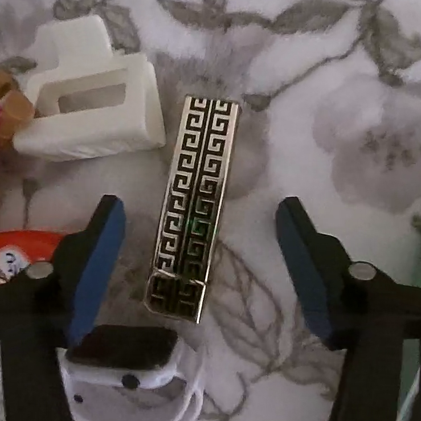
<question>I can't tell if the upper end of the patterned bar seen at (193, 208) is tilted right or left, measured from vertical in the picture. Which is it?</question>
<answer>right</answer>
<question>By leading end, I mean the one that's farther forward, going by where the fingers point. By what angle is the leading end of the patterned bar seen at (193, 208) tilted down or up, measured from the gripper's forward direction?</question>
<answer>up by 60 degrees</answer>
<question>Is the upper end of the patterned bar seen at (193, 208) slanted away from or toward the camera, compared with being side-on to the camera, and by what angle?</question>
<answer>toward by 1 degree</answer>
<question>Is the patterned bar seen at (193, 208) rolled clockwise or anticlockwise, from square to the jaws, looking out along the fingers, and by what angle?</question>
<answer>clockwise by 14 degrees</answer>
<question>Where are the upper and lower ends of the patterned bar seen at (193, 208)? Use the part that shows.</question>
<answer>(217, 98) and (169, 316)</answer>
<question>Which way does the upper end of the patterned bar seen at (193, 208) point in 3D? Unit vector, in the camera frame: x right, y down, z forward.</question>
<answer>x=0.21, y=-0.98, z=-0.01</answer>
